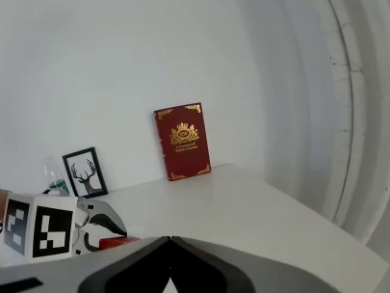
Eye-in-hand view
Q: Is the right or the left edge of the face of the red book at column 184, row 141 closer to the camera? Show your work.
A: Normal (right, down, forward): x=0.22, y=0.11, z=-0.97
Result: the left edge
